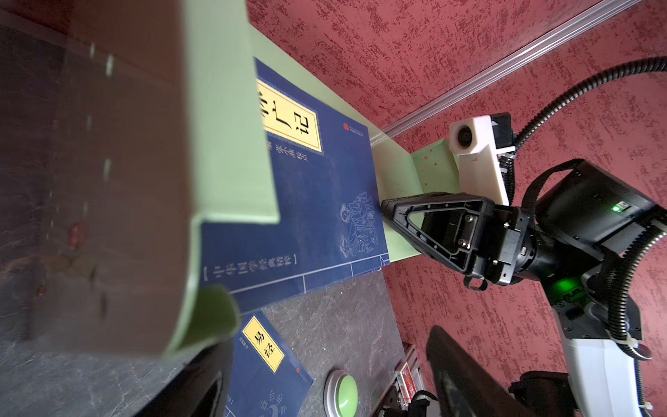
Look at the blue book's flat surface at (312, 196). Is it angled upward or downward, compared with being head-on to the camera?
Up
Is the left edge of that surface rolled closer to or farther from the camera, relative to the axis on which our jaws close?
Closer
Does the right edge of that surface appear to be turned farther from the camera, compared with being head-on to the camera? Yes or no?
Yes
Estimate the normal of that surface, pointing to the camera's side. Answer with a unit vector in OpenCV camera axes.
[0.78, -0.25, -0.57]
